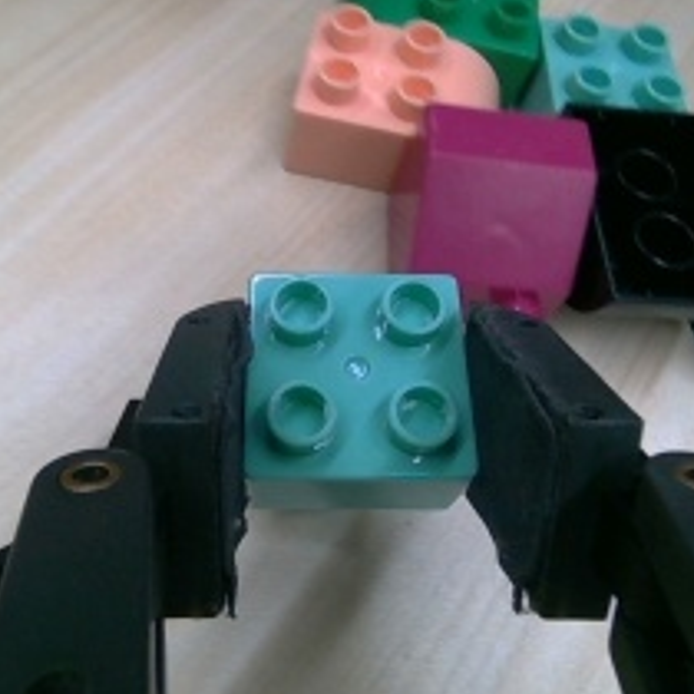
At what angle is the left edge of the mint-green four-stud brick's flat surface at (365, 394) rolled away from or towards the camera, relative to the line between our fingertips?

Away from the camera by 1 degree.

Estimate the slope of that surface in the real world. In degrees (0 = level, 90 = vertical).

8 degrees.

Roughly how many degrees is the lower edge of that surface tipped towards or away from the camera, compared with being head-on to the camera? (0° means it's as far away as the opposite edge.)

Towards the camera by 23 degrees.

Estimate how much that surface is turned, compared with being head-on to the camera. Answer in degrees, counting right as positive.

4

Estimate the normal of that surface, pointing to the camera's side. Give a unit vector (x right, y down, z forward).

(0.04, -0.45, -0.89)

